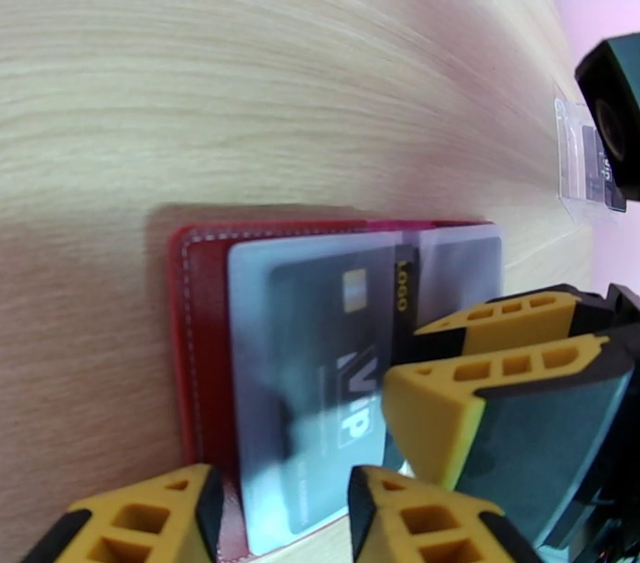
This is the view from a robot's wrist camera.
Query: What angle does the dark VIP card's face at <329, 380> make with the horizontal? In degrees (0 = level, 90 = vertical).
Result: 1 degree
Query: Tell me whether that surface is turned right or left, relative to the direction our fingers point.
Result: right
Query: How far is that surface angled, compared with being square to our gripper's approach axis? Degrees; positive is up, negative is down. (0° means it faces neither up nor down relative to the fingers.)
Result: 19
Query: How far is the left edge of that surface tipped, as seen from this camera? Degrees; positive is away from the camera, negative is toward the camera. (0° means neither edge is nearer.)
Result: -44
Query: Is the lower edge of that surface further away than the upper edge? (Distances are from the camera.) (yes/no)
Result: yes
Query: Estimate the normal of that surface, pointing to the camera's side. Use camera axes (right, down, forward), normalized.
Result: (0.64, 0.11, -0.76)
